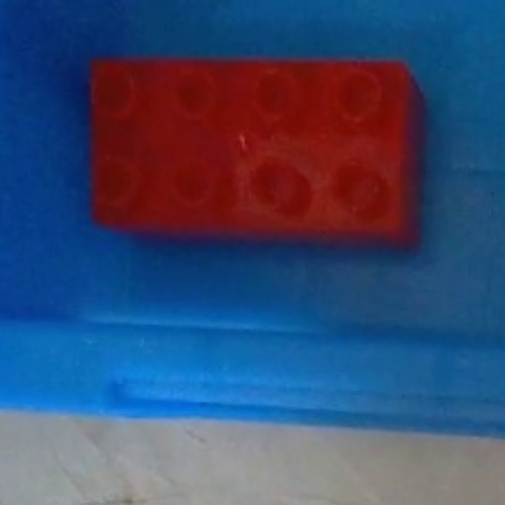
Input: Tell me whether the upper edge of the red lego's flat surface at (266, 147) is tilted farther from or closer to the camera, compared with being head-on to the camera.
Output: Farther from the camera.
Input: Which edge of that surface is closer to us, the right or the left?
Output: The right edge.
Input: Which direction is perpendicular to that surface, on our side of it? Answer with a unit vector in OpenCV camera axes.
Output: (-0.33, -0.16, -0.93)
